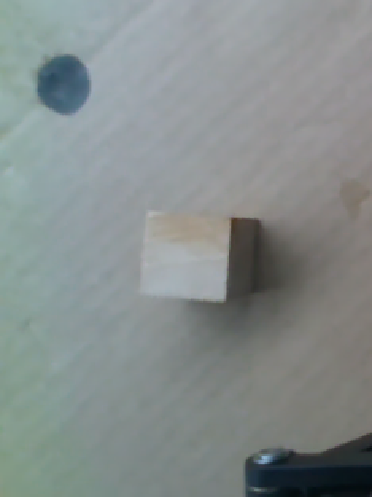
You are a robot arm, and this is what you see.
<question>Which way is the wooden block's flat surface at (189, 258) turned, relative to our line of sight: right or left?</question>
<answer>left</answer>
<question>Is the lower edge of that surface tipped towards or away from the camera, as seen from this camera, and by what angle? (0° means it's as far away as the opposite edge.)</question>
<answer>away by 3°</answer>
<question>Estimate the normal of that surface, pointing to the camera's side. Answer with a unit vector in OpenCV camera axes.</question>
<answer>x=-0.41, y=0.04, z=-0.91</answer>
